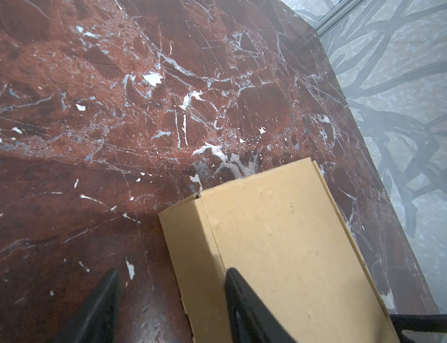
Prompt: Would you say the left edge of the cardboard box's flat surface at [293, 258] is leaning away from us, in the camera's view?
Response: No.

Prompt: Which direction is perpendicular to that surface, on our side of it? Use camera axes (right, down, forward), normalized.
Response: [0.66, -0.31, -0.68]

